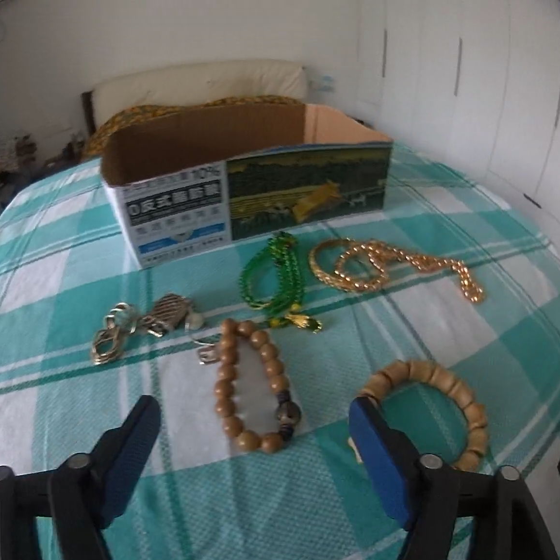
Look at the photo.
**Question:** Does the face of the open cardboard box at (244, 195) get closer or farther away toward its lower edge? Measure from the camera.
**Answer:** Farther away.

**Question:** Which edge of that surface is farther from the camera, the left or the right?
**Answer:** Right.

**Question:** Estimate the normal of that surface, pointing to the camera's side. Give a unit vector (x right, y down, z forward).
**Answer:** x=0.44, y=0.62, z=-0.65

